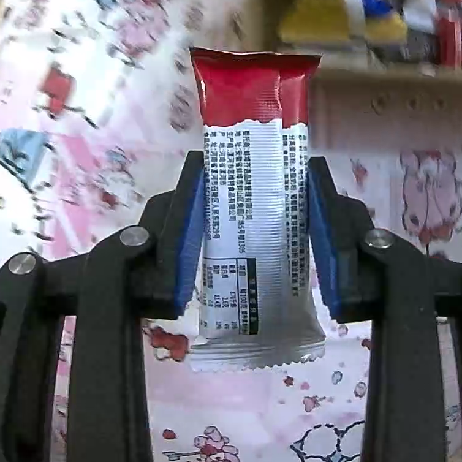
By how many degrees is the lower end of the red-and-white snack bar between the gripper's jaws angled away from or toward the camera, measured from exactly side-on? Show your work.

Ends: lower 255,371; upper 256,51
Axis, upper to lower (right, down, forward): x=-0.01, y=1.00, z=0.07
Result: away from the camera by 1°

